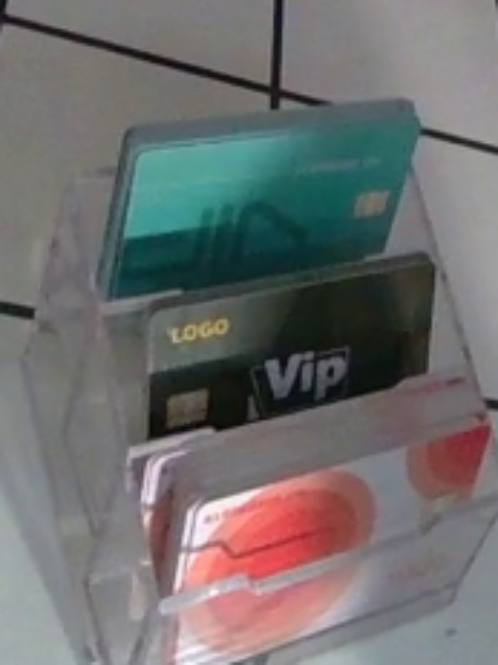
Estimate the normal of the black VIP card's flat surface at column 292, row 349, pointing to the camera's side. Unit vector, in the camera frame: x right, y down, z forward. (0.47, 0.36, -0.80)
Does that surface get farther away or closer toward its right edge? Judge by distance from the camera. farther away
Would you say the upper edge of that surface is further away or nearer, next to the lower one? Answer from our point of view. nearer
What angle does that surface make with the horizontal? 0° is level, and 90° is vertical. 44 degrees
